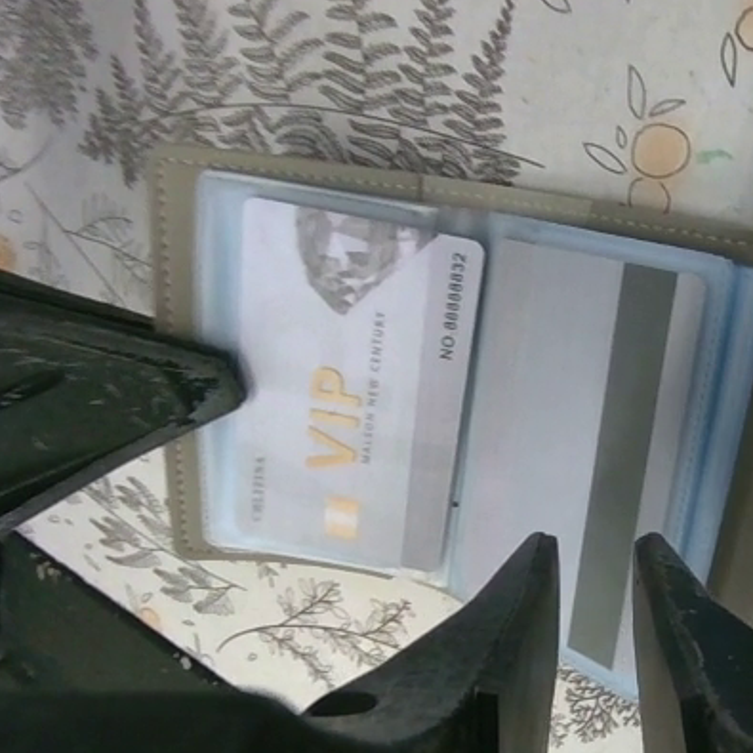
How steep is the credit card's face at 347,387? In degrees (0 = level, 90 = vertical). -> 21 degrees.
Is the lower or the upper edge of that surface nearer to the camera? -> Upper.
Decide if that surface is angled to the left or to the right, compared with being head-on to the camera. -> Left.
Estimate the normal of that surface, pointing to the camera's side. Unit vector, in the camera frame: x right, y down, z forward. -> (-0.36, 0.23, -0.91)
